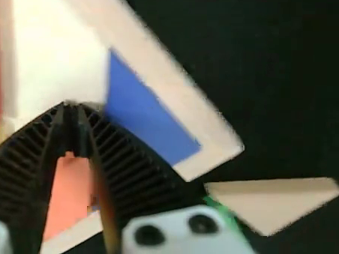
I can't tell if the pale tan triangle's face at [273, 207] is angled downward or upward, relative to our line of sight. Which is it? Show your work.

Normal (right, down, forward): [0.11, 0.62, -0.78]
Result: Down.

